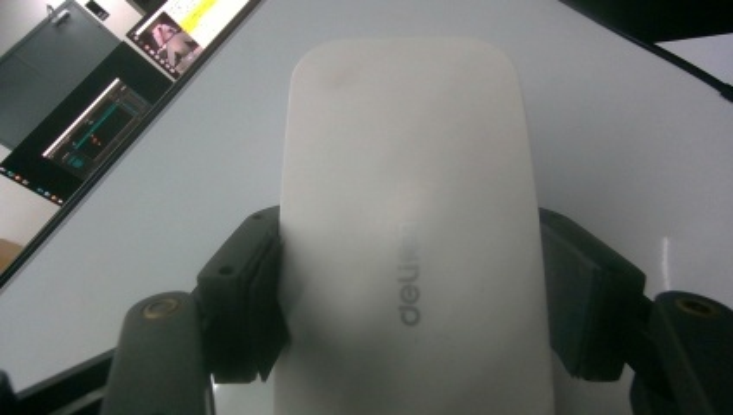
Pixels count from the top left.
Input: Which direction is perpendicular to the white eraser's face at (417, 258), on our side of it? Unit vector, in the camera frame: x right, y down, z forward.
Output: (-0.04, -0.20, -0.98)
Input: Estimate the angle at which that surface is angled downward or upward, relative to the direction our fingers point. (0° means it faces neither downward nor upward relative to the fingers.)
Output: 29° up
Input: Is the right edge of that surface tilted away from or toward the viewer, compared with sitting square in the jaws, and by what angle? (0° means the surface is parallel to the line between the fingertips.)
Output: 2° toward
